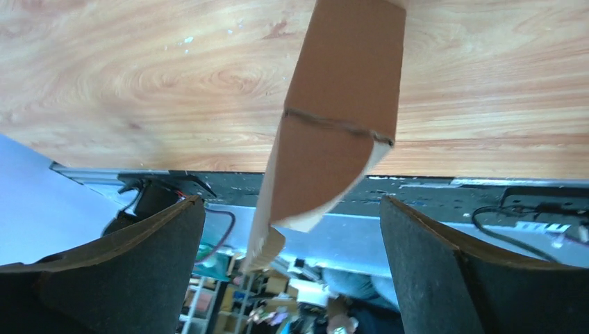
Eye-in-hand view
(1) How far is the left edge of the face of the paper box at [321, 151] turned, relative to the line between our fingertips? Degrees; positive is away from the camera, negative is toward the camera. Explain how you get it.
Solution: Normal (right, down, forward): [-0.04, -0.25, -0.97]
Line between the fingertips: [1.00, -0.01, -0.01]
Result: 2
